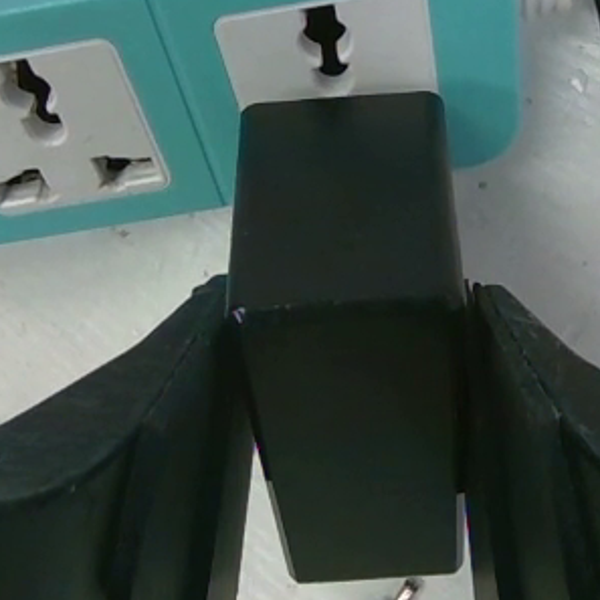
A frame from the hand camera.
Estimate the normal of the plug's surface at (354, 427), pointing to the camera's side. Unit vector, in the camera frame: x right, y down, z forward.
[-0.04, 0.65, -0.75]
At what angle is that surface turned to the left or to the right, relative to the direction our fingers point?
right by 2 deg
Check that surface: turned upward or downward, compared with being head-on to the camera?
down
